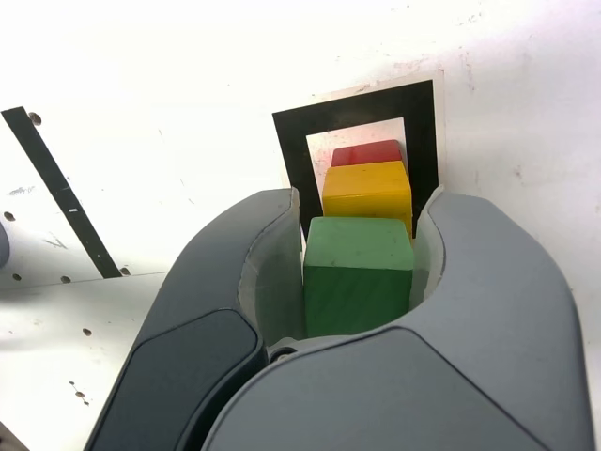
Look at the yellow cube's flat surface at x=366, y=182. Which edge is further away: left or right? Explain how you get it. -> Normal (right, down, forward): [-0.17, -0.85, -0.50]
Result: Left.
